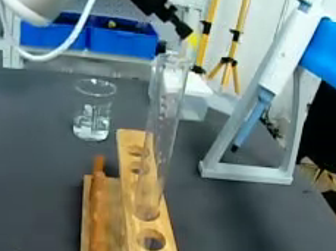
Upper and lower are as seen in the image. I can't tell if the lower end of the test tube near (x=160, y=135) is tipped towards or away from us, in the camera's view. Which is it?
away
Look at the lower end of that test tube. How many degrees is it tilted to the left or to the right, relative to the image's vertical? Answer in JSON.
{"direction": "left", "degrees": 11}
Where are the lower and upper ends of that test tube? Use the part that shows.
(x=142, y=219) and (x=176, y=51)
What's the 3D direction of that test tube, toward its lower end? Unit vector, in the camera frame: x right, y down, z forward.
x=-0.18, y=0.87, z=0.45
